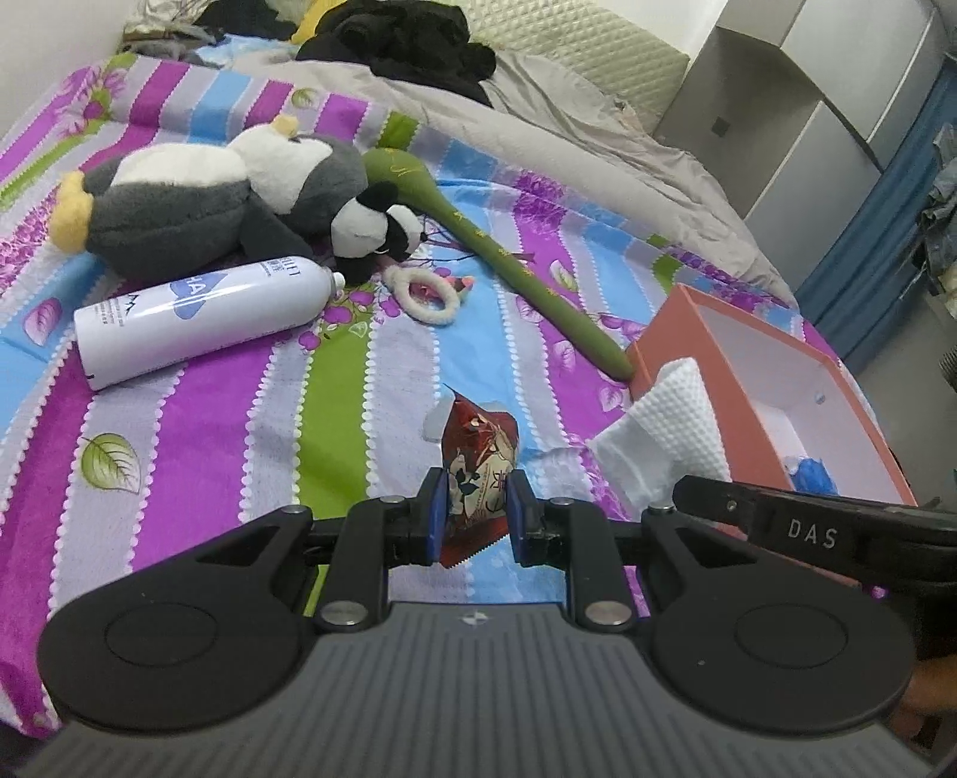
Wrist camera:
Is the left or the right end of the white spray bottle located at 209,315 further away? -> The right end
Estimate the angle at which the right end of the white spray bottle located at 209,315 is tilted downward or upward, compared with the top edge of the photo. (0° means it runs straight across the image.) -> 16° upward
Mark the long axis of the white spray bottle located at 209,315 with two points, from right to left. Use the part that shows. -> 343,280 and 80,357
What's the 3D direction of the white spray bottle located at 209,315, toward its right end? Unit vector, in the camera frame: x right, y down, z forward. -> (0.64, -0.33, 0.69)
